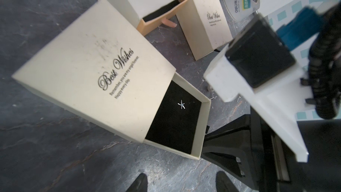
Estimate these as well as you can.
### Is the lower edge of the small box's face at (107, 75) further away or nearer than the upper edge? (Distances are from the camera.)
nearer

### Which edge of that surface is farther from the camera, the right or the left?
right

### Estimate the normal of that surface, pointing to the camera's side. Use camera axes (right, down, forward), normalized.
x=0.57, y=-0.21, z=-0.80

